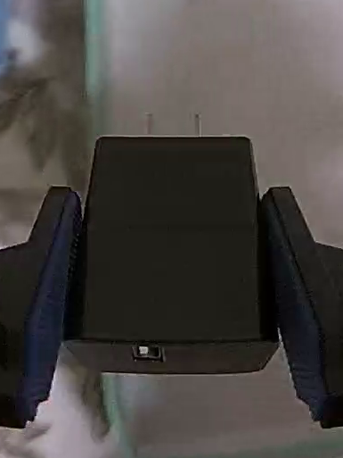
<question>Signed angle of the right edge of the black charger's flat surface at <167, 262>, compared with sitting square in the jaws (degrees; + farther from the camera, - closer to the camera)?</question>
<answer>-3</answer>
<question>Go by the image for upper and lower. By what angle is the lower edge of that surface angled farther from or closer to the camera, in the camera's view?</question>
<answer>closer by 17 degrees</answer>
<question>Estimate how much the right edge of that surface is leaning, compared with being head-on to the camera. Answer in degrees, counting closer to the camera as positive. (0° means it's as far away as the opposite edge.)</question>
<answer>2</answer>
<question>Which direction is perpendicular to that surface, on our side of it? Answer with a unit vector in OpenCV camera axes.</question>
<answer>(-0.03, -0.36, -0.93)</answer>
